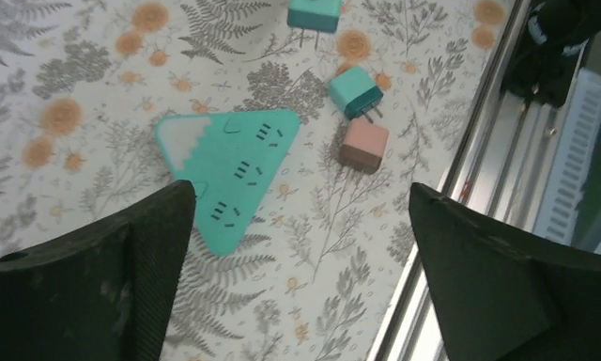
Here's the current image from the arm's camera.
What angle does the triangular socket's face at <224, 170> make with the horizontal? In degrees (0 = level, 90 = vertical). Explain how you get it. Normal (right, down, forward): x=0.24, y=-0.13, z=-0.96
Up: x=0.07, y=-0.22, z=-0.97
Result: 11°
